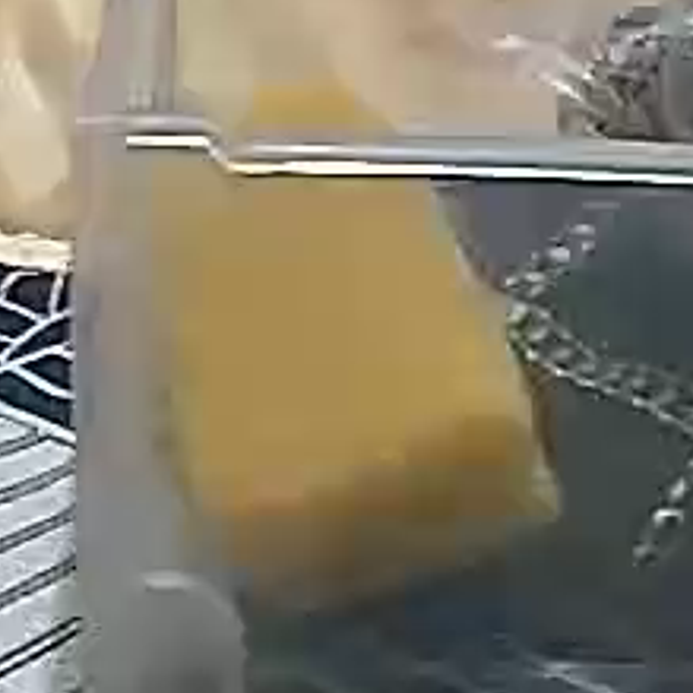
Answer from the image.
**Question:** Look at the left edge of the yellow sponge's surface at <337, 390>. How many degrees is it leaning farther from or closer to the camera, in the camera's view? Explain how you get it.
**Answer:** Normal (right, down, forward): x=0.09, y=0.49, z=-0.87
Result: closer to the camera by 6 degrees

